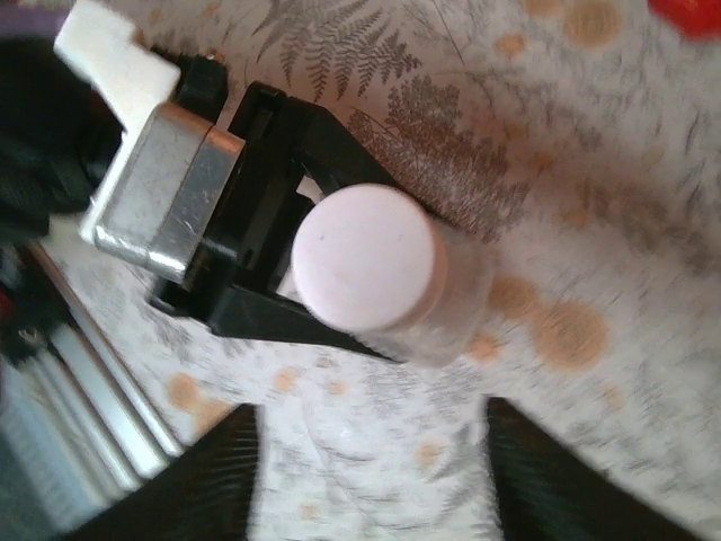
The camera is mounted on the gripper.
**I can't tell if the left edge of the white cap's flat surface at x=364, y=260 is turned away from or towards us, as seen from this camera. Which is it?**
Away

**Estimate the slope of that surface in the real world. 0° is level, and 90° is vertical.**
4°

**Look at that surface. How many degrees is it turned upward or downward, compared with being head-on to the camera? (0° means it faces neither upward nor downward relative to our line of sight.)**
Up by 8°

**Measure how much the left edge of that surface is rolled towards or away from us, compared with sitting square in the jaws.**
Away by 12°

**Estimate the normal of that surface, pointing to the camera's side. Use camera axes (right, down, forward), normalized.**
[-0.22, -0.11, -0.97]

